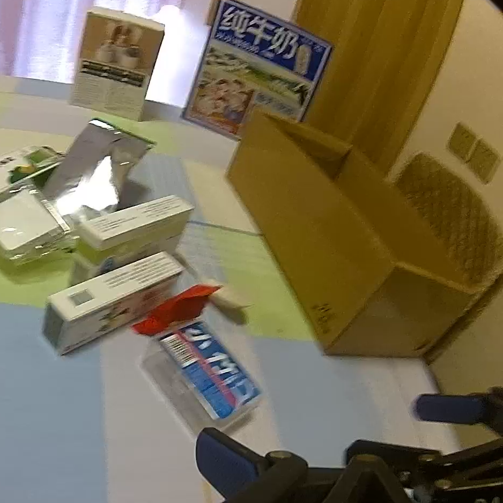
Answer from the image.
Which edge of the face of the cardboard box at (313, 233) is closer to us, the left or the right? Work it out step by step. Normal (right, down, forward): x=-0.83, y=-0.10, z=-0.55
Result: The right edge
